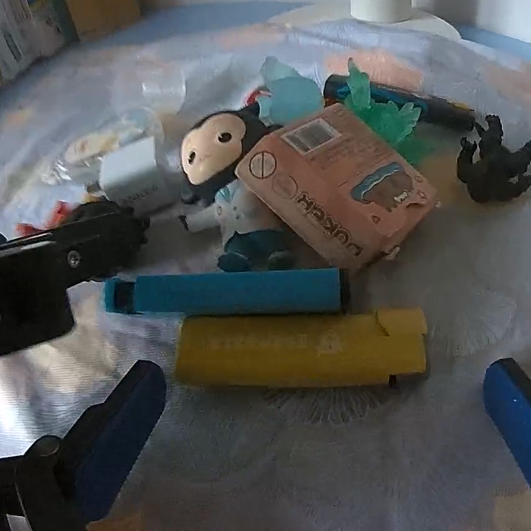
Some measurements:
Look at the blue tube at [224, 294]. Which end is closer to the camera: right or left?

Right

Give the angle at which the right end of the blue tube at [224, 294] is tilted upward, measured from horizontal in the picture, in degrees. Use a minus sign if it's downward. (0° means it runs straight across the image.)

1

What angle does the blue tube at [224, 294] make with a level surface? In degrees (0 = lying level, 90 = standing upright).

1°

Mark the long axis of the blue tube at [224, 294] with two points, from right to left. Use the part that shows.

[346, 290] and [103, 295]

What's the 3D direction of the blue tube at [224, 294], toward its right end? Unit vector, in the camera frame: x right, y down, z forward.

(0.98, -0.04, -0.19)

